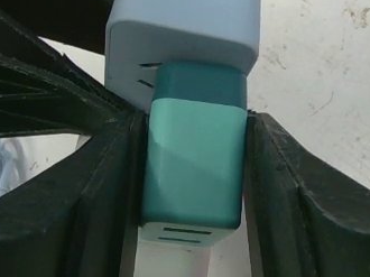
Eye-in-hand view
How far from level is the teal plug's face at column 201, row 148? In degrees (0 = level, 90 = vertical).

43°

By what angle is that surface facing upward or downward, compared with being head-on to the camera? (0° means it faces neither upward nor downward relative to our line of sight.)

15° upward

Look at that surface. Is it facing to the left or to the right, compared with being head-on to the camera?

to the right

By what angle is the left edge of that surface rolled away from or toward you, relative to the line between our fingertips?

8° toward me

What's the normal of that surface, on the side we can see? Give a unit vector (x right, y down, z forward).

(0.12, -0.27, -0.95)

